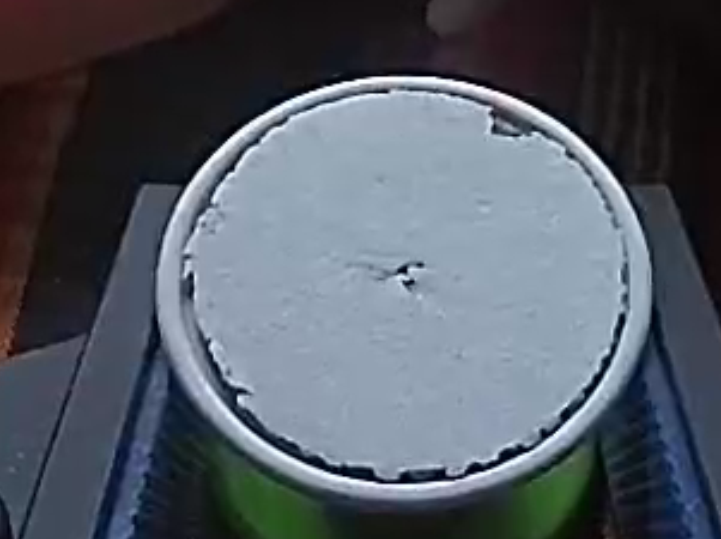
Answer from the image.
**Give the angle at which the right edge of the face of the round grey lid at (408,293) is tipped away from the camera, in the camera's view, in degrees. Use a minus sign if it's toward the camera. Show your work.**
Normal (right, down, forward): (-0.04, -0.43, -0.90)
Result: -1

